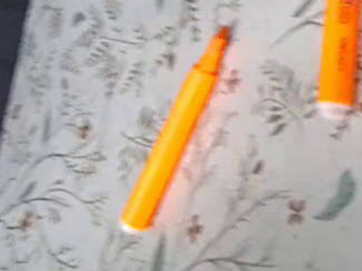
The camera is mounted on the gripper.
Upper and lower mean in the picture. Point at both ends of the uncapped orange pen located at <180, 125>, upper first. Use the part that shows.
<226, 27> and <131, 230>
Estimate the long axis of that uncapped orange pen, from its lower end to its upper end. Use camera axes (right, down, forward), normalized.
[0.41, -0.87, -0.29]
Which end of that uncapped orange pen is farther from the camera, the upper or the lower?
lower
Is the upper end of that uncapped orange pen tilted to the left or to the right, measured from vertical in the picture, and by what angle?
25 deg right
